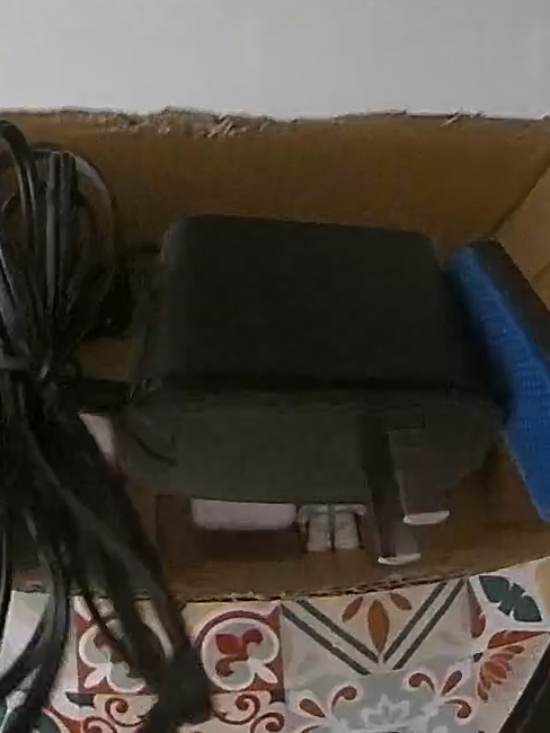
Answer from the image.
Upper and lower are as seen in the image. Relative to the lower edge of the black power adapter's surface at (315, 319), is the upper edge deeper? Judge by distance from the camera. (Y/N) Y
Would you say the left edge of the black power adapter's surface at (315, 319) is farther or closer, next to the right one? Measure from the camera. closer
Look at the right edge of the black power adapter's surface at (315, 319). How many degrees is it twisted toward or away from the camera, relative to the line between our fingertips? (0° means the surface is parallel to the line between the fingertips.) 1 deg away
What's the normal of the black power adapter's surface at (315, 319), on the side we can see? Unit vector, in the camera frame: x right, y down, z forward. (0.08, -0.60, -0.80)
